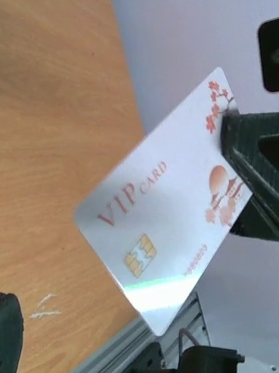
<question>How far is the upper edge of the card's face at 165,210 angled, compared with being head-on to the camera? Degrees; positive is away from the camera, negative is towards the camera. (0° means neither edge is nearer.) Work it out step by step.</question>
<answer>Normal (right, down, forward): [0.70, -0.05, -0.71]
Result: 1</answer>
